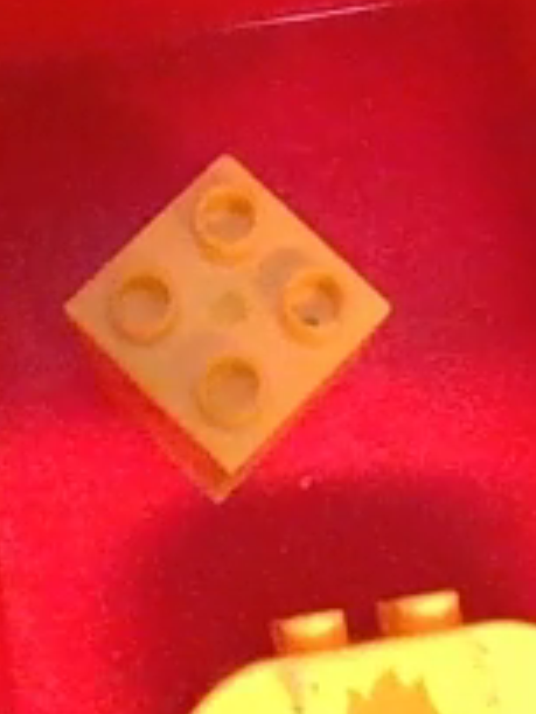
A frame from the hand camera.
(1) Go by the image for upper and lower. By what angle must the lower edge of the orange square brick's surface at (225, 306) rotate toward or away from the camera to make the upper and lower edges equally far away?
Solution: Turn it away from the camera by 14°.
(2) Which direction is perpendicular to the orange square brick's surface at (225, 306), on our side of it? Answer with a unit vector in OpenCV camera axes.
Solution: x=0.06, y=-0.20, z=-0.98
